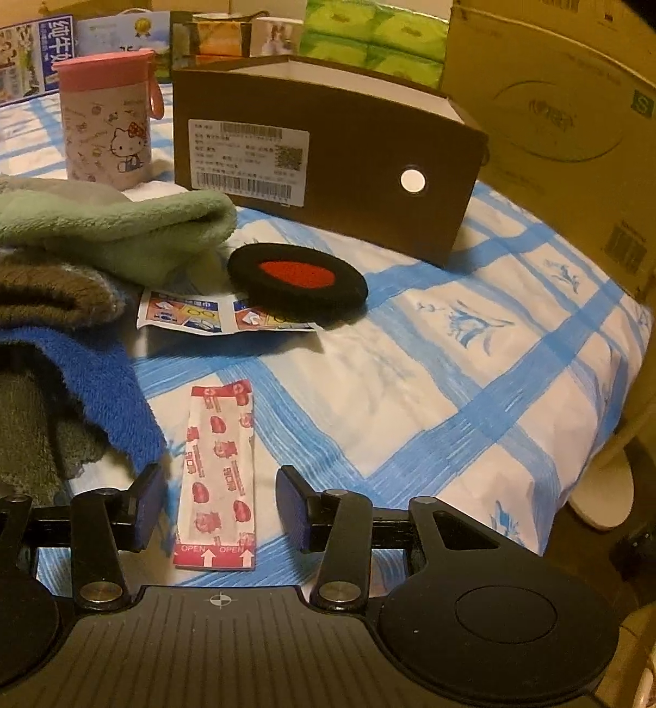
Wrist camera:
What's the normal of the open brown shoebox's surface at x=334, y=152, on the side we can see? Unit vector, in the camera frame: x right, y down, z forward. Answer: (-0.22, 0.65, -0.73)
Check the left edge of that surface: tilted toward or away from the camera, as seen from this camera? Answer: away
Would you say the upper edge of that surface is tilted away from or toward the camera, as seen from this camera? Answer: toward
